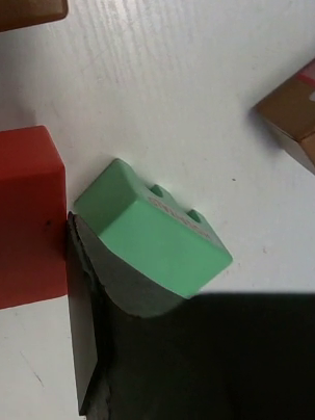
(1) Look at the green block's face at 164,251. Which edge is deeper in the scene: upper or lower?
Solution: Lower.
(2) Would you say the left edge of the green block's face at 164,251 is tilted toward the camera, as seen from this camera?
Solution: Yes.
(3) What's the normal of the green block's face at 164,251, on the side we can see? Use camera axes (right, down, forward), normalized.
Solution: (0.35, 0.55, -0.76)
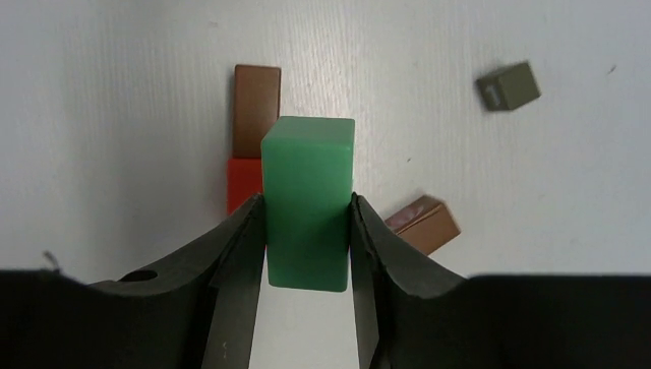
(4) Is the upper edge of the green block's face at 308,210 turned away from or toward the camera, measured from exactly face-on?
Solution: Toward.
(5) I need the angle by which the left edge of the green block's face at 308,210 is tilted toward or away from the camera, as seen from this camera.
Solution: 8° away.
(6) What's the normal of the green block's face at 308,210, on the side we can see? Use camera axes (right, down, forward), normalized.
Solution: (-0.08, 0.40, -0.91)
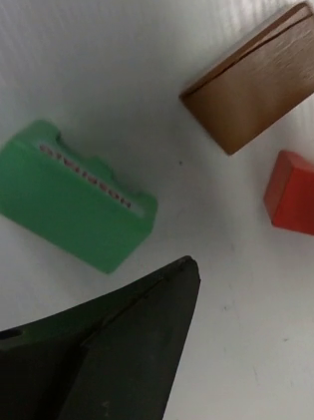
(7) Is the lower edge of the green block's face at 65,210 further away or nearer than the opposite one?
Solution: Further away.
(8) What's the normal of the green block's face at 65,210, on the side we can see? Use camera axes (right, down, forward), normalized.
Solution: (-0.06, 0.39, -0.92)
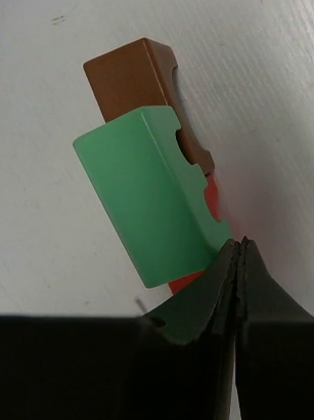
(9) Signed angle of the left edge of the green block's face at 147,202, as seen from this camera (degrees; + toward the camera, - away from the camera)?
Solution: -22
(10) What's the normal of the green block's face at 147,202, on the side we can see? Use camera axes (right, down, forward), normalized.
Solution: (-0.34, 0.25, -0.91)
